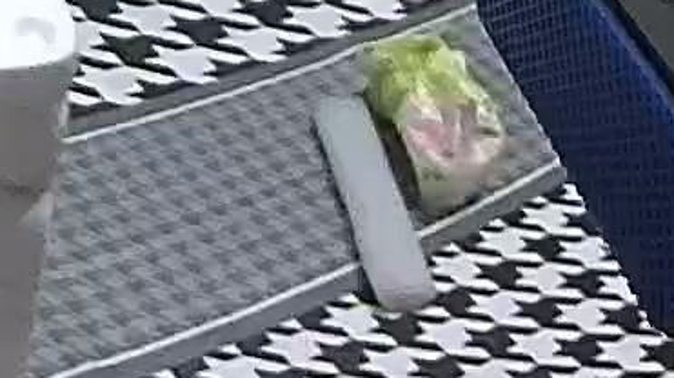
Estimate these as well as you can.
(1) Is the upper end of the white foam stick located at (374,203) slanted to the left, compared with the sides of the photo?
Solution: yes
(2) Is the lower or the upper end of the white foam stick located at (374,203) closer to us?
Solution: lower
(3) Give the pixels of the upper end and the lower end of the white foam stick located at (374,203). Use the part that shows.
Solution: (335,95) and (411,311)
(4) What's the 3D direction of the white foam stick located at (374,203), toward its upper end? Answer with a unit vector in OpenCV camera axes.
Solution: [-0.25, -0.74, 0.63]
